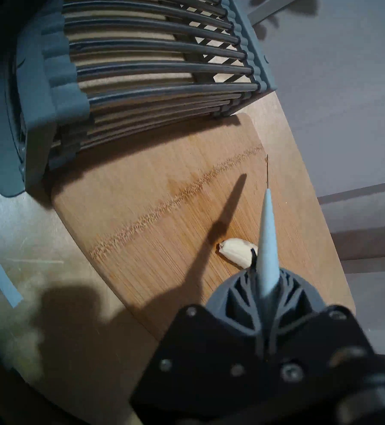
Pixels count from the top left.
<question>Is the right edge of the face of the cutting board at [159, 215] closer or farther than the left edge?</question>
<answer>Farther.</answer>
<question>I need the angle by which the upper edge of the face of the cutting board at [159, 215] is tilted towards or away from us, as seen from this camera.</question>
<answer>Away by 10°.</answer>
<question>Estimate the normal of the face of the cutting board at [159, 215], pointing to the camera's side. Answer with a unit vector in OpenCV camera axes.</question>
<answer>(0.58, -0.16, -0.80)</answer>
